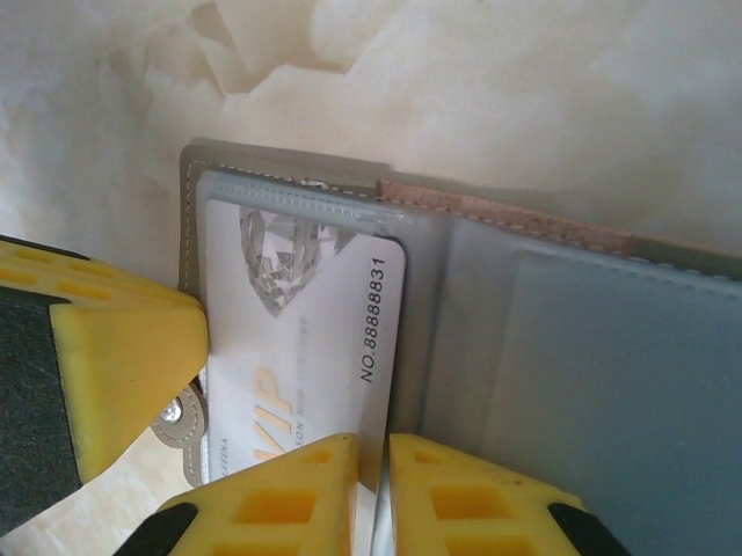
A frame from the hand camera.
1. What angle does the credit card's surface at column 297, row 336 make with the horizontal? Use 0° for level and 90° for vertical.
1 degree
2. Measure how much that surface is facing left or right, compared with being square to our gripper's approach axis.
33 degrees left
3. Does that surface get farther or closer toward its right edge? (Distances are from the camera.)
Closer
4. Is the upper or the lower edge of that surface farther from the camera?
The lower edge
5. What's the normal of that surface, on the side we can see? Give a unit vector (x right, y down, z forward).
x=-0.54, y=0.19, z=-0.82
